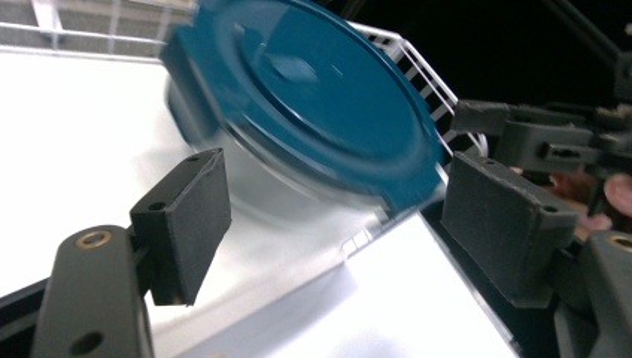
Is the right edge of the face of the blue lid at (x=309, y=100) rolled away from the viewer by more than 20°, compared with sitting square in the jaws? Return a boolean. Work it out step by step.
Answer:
Normal (right, down, forward): (0.53, -0.55, -0.65)
Line between the fingertips: (1.00, 0.00, 0.00)
Result: True
